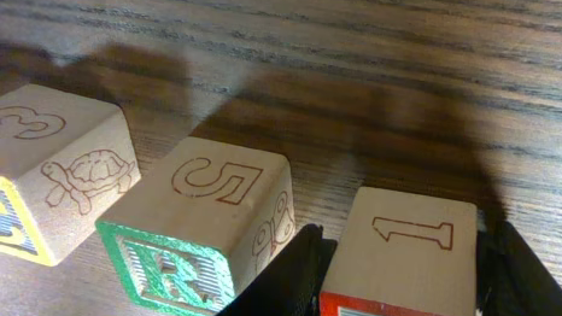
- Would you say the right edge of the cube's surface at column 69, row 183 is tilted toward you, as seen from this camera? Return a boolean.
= False
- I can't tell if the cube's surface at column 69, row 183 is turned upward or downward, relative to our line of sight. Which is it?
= Down.
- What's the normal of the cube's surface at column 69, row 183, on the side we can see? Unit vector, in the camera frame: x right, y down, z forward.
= x=0.91, y=0.23, z=-0.34
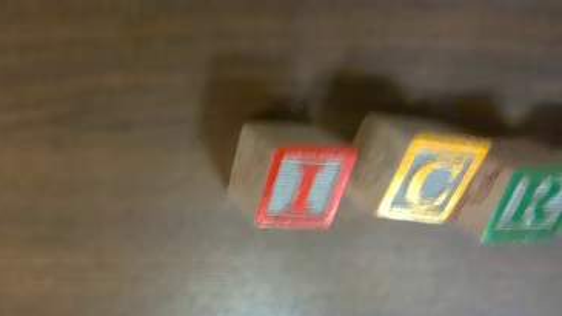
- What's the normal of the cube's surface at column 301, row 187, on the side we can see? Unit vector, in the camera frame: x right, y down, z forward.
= x=0.38, y=0.35, z=-0.86
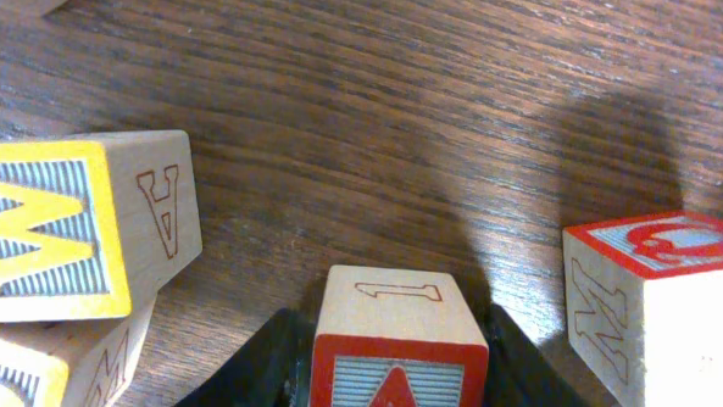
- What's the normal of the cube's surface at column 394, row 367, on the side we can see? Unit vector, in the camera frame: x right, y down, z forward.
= x=-0.02, y=0.18, z=-0.98
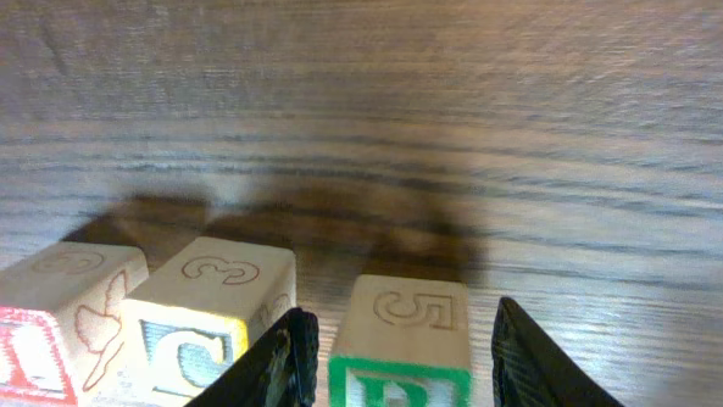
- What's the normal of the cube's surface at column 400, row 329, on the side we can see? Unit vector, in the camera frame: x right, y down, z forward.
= x=0.00, y=-0.89, z=-0.45
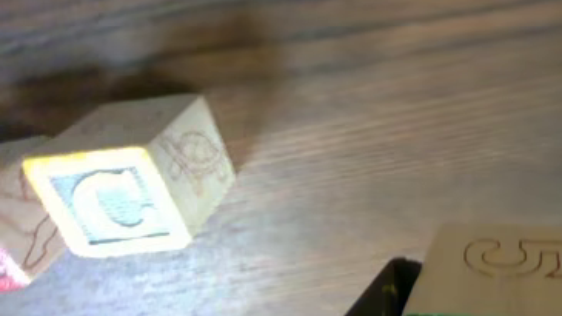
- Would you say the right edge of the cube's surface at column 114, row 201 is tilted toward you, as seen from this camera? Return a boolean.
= True
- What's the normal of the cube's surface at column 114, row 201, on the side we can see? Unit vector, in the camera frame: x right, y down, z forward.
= x=-0.29, y=0.51, z=-0.81
